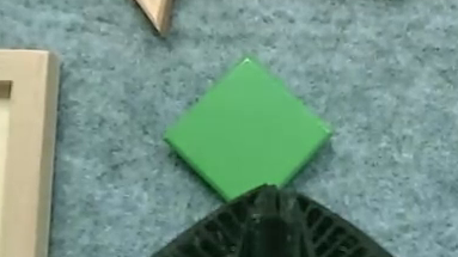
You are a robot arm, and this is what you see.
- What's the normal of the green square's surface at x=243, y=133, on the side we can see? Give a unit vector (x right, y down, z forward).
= [-0.11, -0.13, -0.99]
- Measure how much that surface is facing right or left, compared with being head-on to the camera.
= 5 degrees left.
